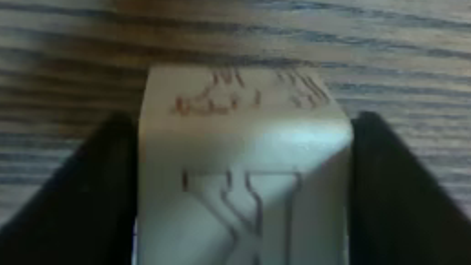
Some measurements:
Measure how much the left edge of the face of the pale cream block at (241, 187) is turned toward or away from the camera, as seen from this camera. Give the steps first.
Normal (right, down, forward): (0.05, 0.31, -0.95)
Result: 4° toward
